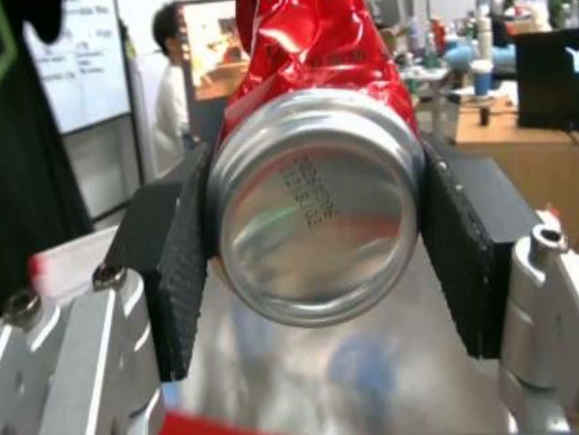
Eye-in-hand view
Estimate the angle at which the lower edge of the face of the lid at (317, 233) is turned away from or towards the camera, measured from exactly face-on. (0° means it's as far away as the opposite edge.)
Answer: 34 deg away
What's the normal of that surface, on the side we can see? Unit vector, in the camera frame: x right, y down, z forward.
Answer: x=0.07, y=0.54, z=-0.84
